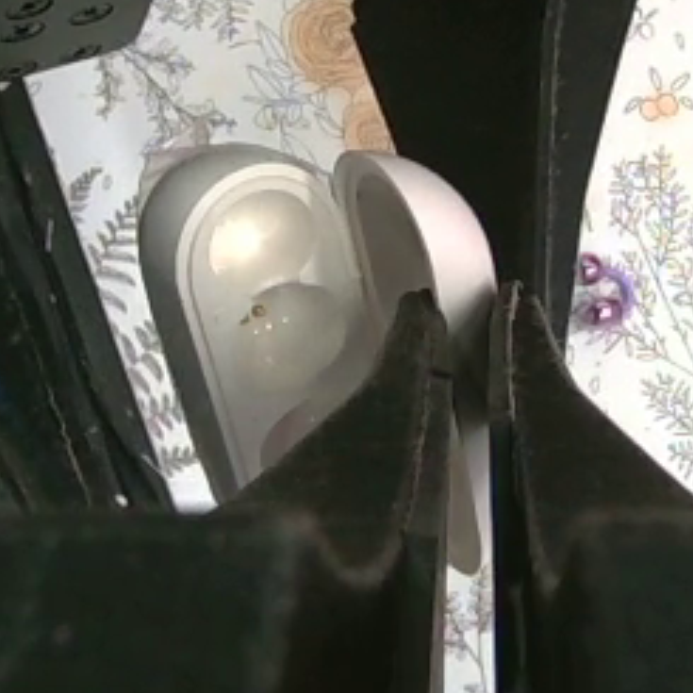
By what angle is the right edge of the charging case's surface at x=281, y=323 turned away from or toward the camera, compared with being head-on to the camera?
Away by 21°
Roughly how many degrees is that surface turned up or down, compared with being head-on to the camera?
Down by 16°
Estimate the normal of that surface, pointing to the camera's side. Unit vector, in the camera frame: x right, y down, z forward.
x=0.40, y=0.27, z=-0.88
